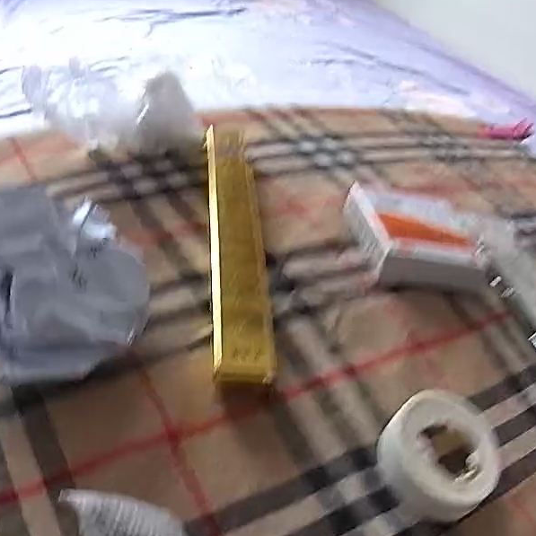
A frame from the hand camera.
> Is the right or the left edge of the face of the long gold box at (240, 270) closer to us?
left
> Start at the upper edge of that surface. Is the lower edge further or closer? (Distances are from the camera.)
closer
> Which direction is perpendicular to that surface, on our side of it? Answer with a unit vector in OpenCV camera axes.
(0.16, -0.75, -0.64)
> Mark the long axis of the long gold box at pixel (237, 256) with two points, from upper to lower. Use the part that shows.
(222, 124) and (247, 391)
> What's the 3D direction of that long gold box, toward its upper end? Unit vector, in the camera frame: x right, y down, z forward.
(-0.08, -0.66, 0.75)
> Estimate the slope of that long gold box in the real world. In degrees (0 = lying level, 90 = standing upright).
1 deg
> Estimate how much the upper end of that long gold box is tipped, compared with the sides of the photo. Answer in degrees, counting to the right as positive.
-5
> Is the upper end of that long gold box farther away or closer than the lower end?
farther away
